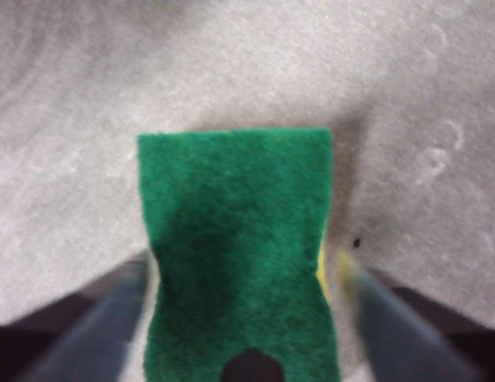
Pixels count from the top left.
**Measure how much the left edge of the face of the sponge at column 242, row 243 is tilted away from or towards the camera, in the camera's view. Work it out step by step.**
Normal (right, down, forward): (-0.02, 0.00, -1.00)
Result: away by 2 degrees

